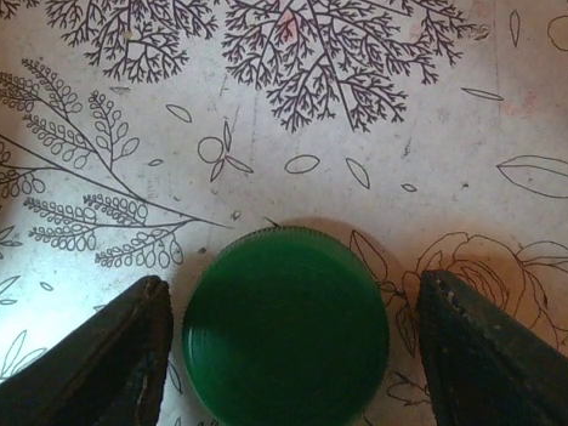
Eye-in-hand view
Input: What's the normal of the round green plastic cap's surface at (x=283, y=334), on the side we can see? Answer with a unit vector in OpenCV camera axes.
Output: [-0.02, 0.09, -1.00]
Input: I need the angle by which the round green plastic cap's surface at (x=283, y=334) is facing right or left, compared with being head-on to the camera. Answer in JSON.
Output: {"direction": "left", "degrees": 1}
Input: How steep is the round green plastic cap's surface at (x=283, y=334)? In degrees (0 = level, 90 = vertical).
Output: 3 degrees
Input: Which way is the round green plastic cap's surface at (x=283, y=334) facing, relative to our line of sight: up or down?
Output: down
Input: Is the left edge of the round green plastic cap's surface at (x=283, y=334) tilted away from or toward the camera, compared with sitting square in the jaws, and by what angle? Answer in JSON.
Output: {"direction": "none", "degrees": 0}
